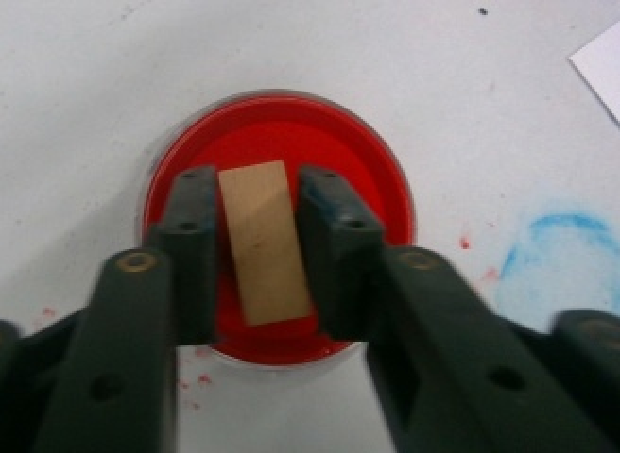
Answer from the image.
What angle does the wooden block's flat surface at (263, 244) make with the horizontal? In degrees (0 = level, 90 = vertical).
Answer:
3 deg
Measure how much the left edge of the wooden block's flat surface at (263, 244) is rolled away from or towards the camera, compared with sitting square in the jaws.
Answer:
0 deg
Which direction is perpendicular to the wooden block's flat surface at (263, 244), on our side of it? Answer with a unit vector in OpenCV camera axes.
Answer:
x=0.17, y=-0.01, z=-0.98
